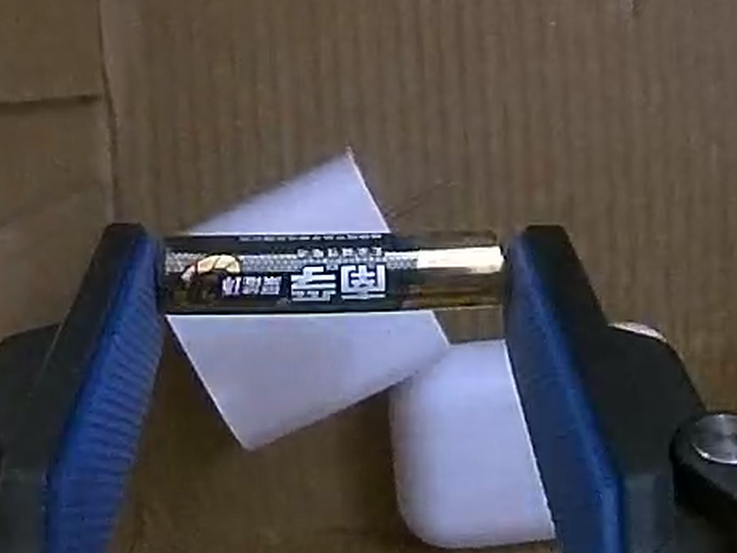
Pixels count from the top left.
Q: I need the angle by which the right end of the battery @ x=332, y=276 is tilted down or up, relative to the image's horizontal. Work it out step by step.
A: Ends: right x=506, y=272; left x=158, y=275
Result: 0 degrees.
